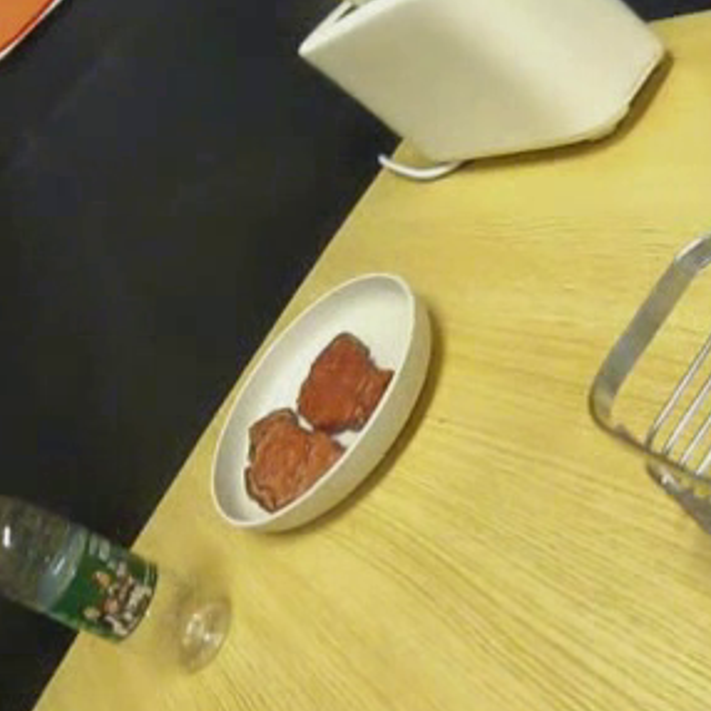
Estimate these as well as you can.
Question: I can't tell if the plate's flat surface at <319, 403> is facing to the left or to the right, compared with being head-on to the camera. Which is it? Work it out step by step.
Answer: Normal (right, down, forward): [-0.74, -0.51, -0.45]
Result: left

